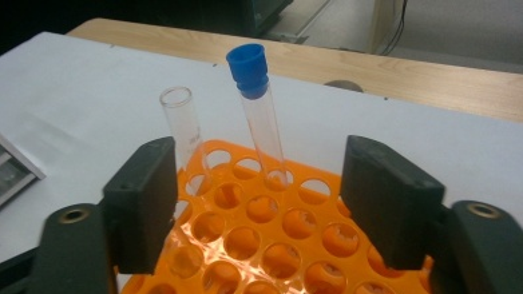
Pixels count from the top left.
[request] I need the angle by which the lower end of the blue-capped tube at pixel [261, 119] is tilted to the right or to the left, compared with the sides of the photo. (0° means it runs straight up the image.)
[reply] to the right by 14°
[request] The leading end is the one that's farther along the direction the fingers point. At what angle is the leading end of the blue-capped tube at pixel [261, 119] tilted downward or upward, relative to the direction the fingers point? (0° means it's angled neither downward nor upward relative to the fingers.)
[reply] downward by 60°
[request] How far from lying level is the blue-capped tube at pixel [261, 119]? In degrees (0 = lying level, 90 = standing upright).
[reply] 85°
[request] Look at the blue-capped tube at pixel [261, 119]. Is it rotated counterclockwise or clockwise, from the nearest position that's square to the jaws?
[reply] counterclockwise
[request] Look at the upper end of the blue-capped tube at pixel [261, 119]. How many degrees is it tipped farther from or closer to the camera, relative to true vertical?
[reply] farther from the camera by 2°
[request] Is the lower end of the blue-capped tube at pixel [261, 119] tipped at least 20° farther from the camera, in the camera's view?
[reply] yes
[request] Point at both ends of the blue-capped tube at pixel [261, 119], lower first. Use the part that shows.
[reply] [279, 190] and [243, 45]
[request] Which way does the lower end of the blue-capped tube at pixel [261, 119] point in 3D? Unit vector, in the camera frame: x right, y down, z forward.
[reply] (0.19, 0.68, 0.71)
